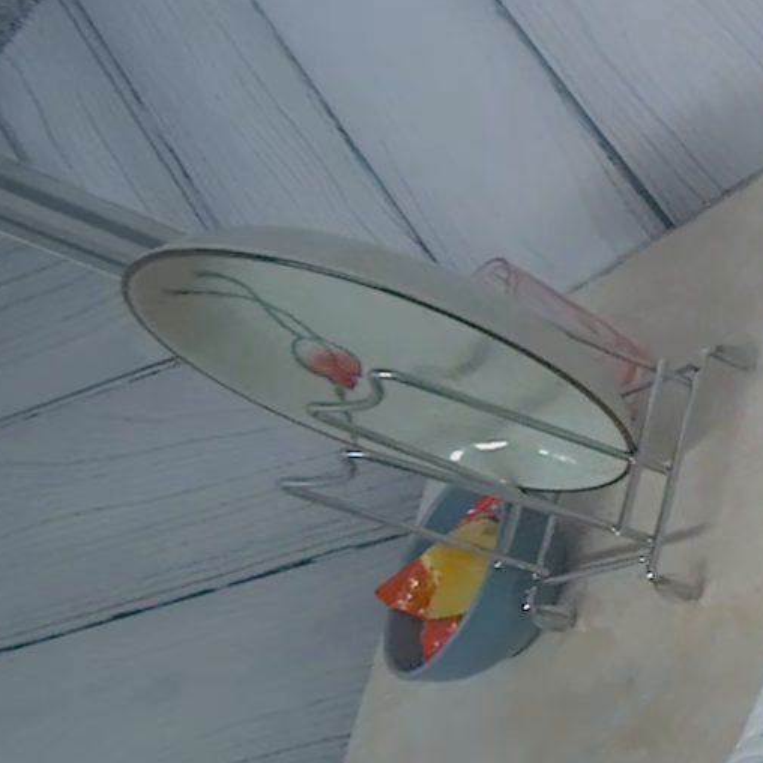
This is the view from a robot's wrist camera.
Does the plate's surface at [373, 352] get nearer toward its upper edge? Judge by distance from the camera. Yes
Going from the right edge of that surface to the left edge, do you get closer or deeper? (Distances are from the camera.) Deeper
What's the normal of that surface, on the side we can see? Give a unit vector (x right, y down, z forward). (-0.37, 0.83, -0.42)
